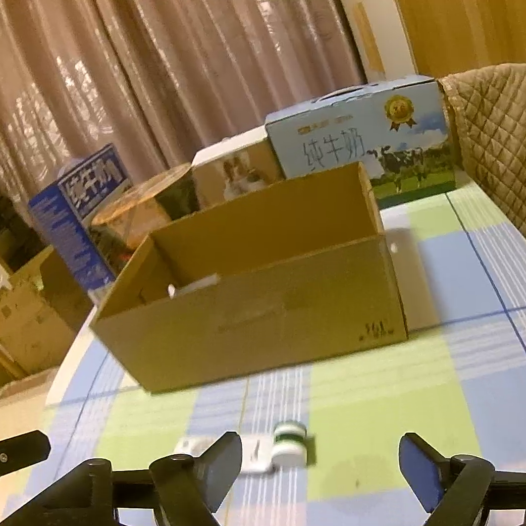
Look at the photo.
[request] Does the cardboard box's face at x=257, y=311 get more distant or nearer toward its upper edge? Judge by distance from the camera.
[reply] nearer
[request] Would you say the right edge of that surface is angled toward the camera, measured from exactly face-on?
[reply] yes
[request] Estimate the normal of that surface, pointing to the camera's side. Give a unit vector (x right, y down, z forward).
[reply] [-0.11, 0.56, -0.82]
